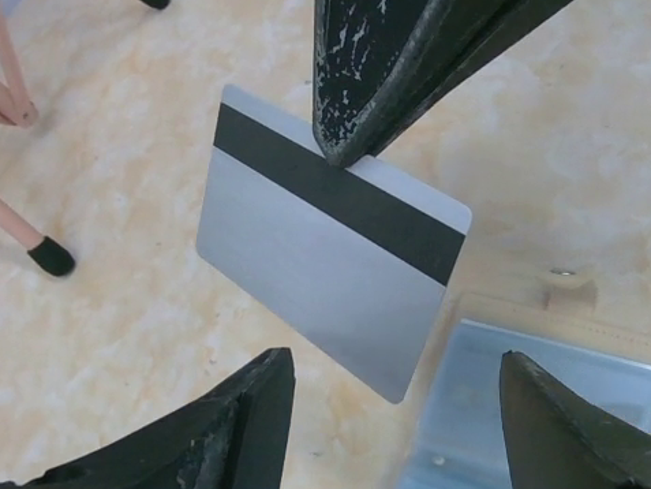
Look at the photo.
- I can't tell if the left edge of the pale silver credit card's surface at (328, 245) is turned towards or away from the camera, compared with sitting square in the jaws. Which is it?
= Away from the camera
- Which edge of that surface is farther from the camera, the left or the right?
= The left edge
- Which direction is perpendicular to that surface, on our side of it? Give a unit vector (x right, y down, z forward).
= x=-0.65, y=0.07, z=-0.76
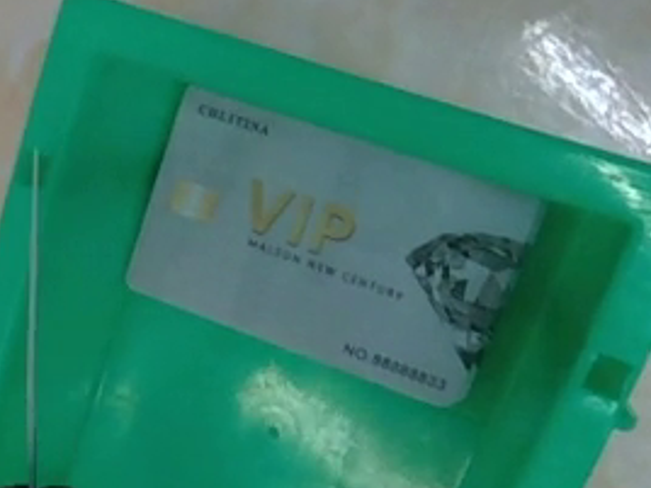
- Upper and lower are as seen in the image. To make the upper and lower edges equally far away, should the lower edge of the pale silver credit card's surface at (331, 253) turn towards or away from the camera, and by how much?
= Turn it 6 degrees towards the camera
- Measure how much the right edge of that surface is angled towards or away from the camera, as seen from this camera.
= 6 degrees towards the camera
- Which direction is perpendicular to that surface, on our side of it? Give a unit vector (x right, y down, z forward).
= x=-0.11, y=0.10, z=-0.99
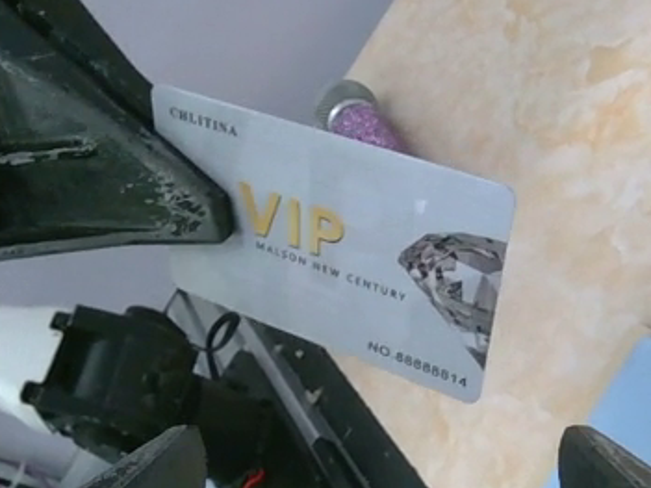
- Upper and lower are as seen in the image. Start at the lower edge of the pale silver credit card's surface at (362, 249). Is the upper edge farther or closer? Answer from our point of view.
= Closer
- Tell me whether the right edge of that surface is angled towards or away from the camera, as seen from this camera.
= Towards the camera
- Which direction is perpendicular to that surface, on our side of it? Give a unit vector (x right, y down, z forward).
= x=-0.55, y=0.41, z=-0.73
